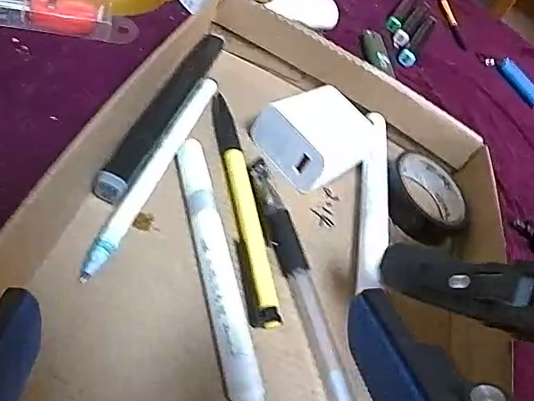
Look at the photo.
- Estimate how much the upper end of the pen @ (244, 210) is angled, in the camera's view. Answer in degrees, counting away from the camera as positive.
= 35
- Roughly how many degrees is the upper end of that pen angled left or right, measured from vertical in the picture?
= Left by 13°.
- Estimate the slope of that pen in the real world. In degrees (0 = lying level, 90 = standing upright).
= 1°.
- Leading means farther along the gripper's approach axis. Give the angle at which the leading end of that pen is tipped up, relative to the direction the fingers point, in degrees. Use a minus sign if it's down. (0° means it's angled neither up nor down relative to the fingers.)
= 34
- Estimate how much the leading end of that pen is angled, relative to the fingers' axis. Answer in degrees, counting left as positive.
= 8
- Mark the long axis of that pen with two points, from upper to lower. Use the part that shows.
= (217, 93) and (270, 327)
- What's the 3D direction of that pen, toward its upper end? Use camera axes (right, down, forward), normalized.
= (-0.21, -0.81, 0.55)
